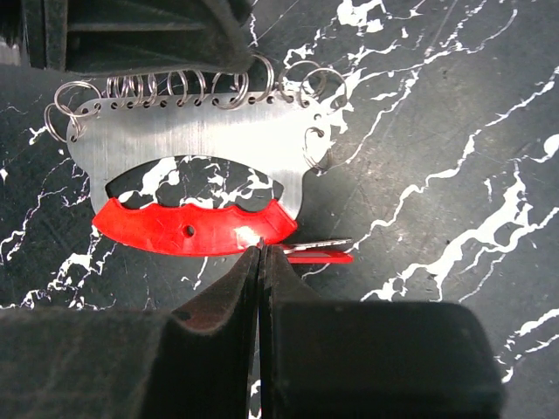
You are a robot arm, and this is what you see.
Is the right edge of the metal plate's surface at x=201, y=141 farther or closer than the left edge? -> closer
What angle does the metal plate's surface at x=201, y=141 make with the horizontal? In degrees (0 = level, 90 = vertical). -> 2 degrees
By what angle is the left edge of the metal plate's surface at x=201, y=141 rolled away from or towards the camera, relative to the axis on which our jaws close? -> away by 10 degrees
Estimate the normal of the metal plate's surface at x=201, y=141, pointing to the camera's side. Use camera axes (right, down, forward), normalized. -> x=-0.15, y=0.08, z=-0.99
